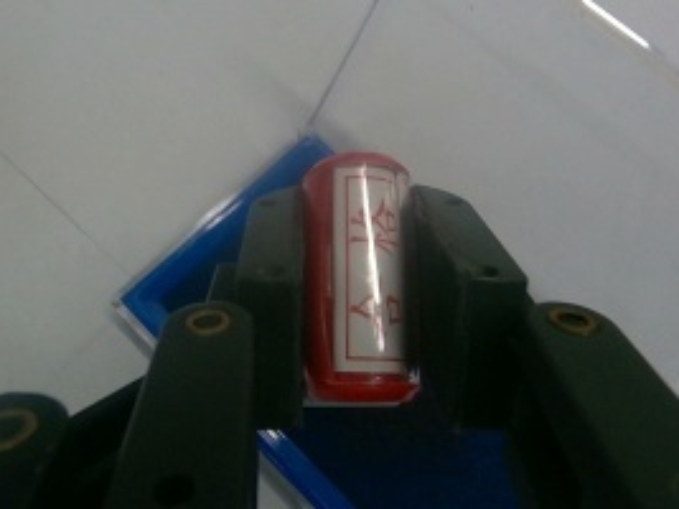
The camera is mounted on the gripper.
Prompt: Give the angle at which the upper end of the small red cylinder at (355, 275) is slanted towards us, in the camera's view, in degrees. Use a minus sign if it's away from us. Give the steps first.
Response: Ends: upper (360, 153); lower (351, 403)
Axis, lower to upper (right, down, forward): x=0.05, y=-0.95, z=0.29
Result: -16

